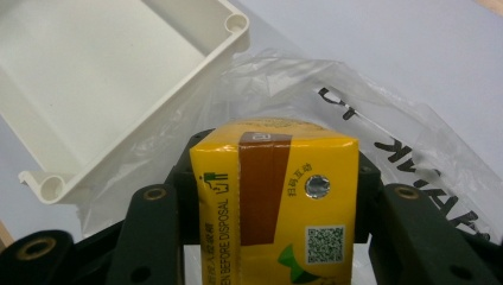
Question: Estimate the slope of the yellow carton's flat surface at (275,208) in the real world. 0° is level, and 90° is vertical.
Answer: 25°.

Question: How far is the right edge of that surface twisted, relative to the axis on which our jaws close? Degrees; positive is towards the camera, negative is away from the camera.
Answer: 1

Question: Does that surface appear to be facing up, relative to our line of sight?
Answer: No.

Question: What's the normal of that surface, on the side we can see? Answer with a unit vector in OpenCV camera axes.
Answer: x=-0.01, y=0.17, z=-0.99

